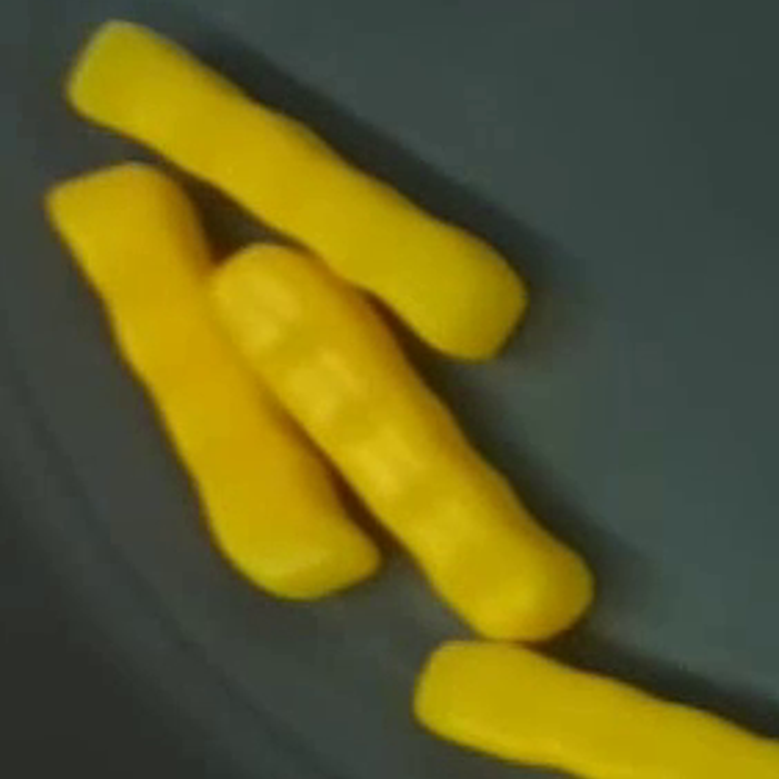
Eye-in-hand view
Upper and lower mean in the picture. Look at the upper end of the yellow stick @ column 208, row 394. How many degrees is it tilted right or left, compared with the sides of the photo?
Left by 29 deg

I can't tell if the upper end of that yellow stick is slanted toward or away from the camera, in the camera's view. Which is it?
Away

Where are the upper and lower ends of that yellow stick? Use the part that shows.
column 85, row 174 and column 321, row 595

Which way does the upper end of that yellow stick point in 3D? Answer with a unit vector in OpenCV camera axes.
x=-0.35, y=-0.84, z=0.42

